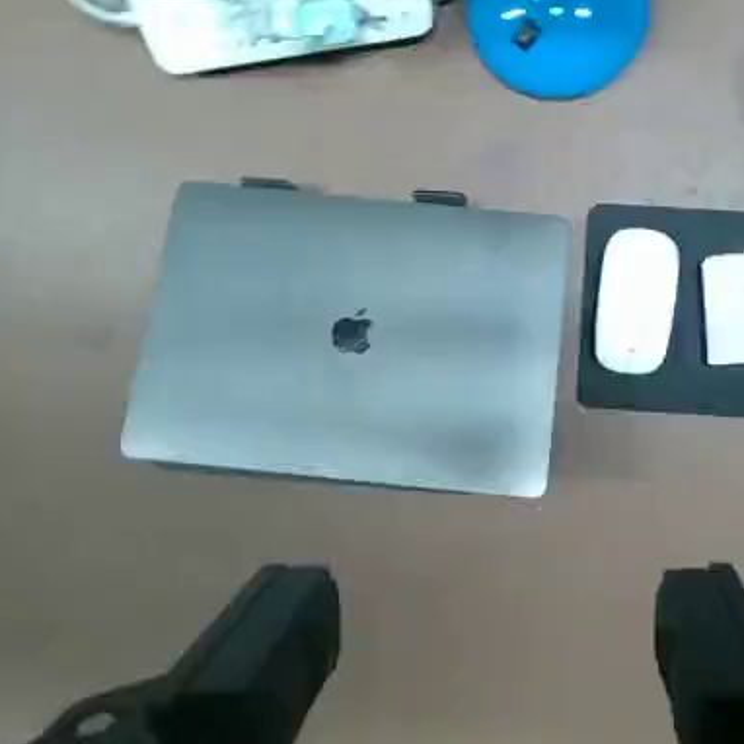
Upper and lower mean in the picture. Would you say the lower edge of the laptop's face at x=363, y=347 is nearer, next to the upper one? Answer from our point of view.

yes

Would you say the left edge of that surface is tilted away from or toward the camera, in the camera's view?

away from the camera

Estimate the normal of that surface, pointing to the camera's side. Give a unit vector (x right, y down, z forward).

(-0.21, -0.18, -0.96)

